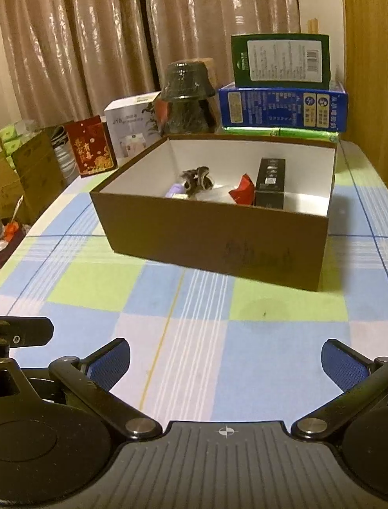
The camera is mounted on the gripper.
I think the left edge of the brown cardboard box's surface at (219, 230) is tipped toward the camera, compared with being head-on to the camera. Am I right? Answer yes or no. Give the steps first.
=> Normal (right, down, forward): x=-0.42, y=0.65, z=-0.64
Result: no
